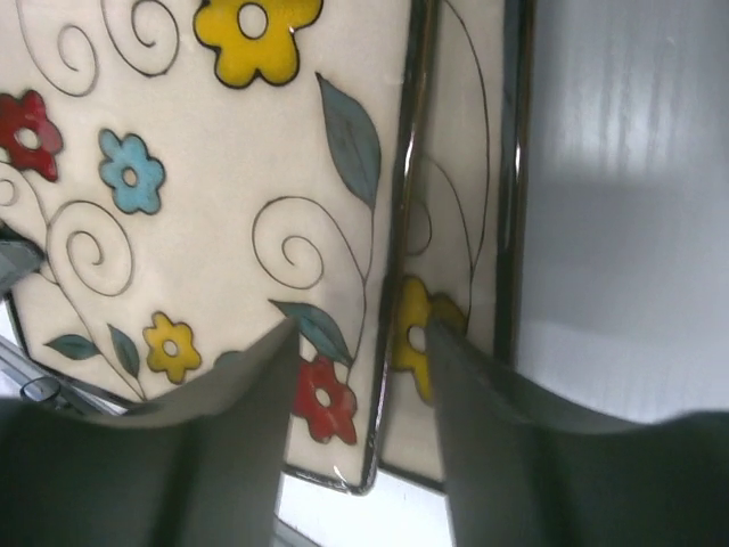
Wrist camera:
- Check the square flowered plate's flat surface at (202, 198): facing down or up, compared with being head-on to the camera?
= down
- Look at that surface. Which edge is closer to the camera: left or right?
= right
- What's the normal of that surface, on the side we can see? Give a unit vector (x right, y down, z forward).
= x=-0.38, y=0.30, z=-0.88
